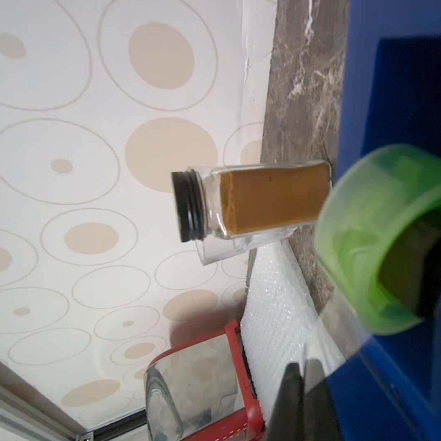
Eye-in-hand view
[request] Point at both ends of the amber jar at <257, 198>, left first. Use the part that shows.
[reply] <176, 212> and <332, 186>
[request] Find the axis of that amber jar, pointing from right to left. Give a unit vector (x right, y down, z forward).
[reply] (-0.98, 0.18, -0.12)
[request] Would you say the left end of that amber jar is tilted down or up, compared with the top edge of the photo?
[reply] down
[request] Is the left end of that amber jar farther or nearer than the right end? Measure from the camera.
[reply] nearer
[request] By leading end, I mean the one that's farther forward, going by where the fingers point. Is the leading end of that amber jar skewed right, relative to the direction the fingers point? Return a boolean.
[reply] true
